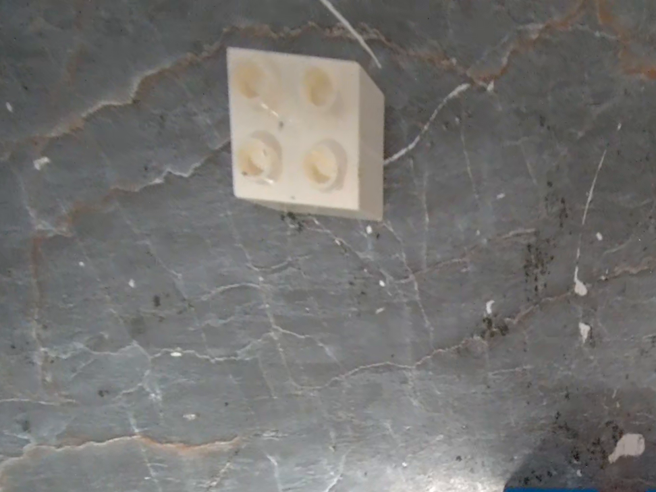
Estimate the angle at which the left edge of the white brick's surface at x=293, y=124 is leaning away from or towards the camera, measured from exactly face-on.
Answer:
away by 26°
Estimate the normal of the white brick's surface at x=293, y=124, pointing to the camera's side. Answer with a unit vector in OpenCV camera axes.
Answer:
x=-0.40, y=-0.05, z=-0.91
